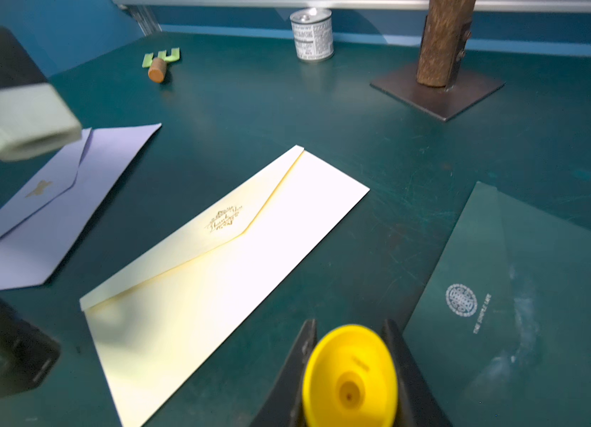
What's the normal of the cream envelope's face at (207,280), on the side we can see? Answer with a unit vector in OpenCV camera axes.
(-0.19, -0.63, -0.75)
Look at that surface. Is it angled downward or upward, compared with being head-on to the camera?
Up
